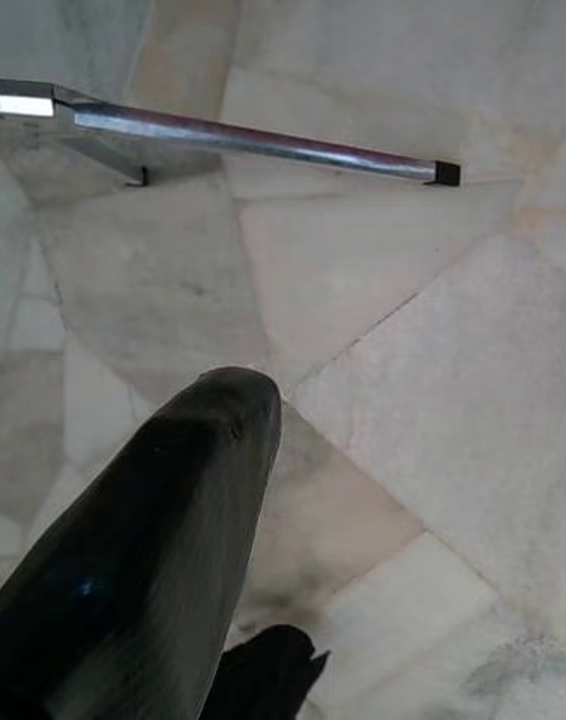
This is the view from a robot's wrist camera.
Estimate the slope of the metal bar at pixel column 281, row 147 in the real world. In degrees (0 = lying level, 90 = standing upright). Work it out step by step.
Ends: right column 459, row 176; left column 72, row 113
Axis, left to right (right, down, forward): [0.90, -0.07, 0.43]
Up: [-0.49, 0.13, -0.86]
Result: 55 degrees
